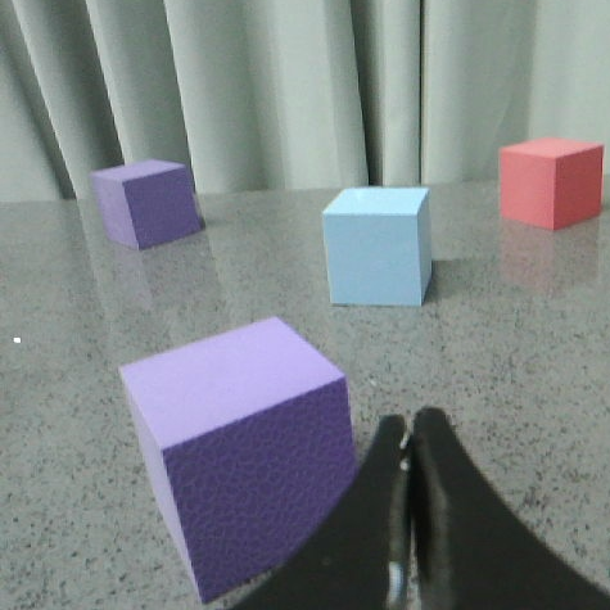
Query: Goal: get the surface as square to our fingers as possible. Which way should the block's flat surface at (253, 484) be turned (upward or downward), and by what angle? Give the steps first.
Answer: Normal (right, down, forward): x=0.42, y=0.31, z=-0.85
Fingers: x=0.16, y=-0.38, z=0.91
Result: 0 degrees
